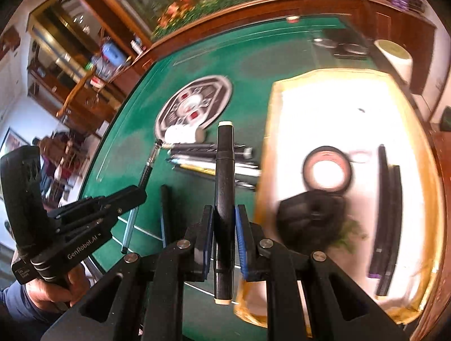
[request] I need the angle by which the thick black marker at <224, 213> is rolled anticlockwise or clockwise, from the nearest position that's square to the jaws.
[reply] 1 deg clockwise
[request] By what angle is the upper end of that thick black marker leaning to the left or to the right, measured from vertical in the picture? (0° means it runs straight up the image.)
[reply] 1 deg right
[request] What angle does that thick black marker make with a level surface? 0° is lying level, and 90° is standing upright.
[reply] 8 deg
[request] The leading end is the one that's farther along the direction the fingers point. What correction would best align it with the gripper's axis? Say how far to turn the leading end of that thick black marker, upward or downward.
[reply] turn it 54 deg down
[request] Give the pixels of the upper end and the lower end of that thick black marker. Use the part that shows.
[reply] <225, 121> and <223, 304>
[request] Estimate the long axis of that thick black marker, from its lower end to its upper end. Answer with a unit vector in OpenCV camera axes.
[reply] [0.01, -0.95, 0.32]
